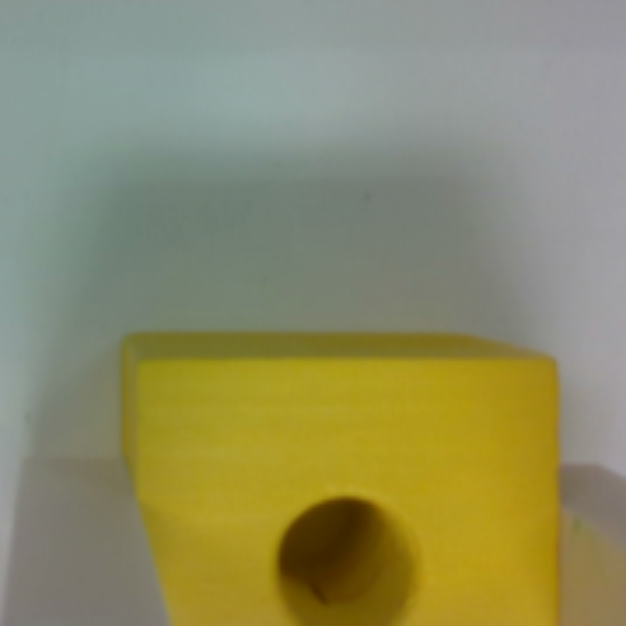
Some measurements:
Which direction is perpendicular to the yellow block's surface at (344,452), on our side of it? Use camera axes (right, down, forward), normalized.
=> x=0.23, y=0.11, z=-0.97
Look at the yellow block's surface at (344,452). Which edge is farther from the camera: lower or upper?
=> Lower.
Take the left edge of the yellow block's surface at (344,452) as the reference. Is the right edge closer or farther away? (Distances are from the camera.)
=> Farther away.
